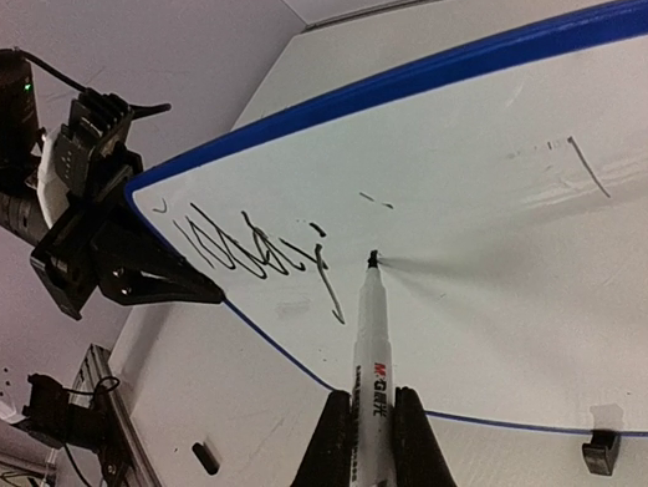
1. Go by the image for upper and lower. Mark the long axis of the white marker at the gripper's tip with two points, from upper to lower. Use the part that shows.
x=373, y=250 and x=371, y=486
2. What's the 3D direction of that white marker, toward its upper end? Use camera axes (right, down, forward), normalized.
[0.11, -0.50, 0.86]
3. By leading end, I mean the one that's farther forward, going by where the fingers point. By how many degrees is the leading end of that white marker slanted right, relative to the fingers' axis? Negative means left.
0
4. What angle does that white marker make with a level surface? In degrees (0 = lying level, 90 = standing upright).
23 degrees
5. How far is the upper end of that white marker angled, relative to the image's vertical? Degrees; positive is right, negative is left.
0
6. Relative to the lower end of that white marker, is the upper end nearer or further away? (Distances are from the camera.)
further away
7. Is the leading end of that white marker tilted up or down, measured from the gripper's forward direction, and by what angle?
3 degrees down
